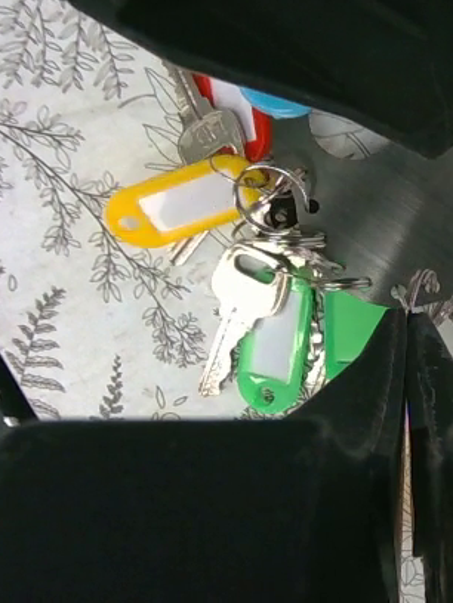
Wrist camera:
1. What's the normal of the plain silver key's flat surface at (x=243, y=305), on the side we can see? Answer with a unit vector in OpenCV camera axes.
[-0.45, 0.26, -0.86]
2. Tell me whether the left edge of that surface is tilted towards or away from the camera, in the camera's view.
Away from the camera
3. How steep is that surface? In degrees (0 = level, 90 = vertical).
12°
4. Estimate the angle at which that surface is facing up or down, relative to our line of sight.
17° down
